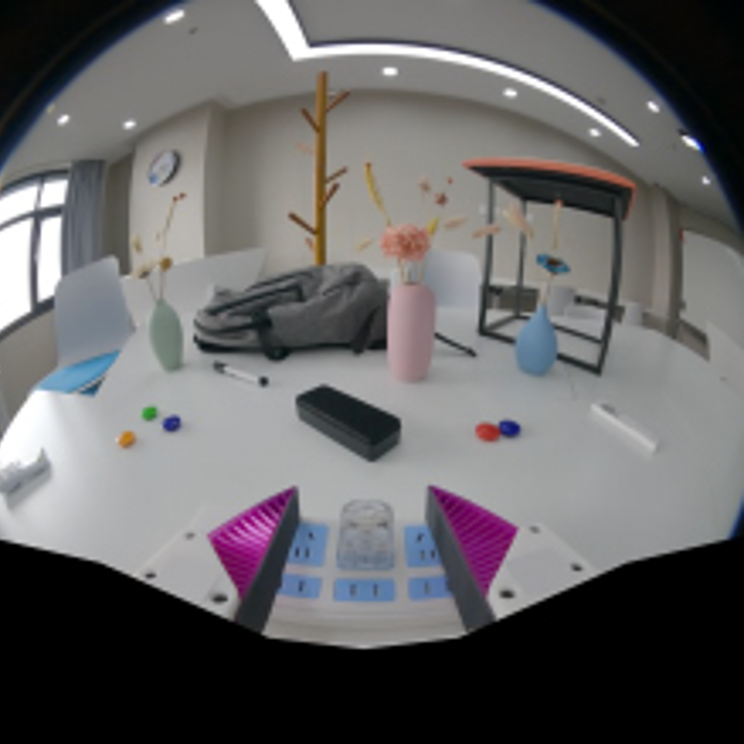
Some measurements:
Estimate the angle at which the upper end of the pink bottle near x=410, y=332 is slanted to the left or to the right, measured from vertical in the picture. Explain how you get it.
Ends: upper x=411, y=286; lower x=409, y=379
Result: 1° right
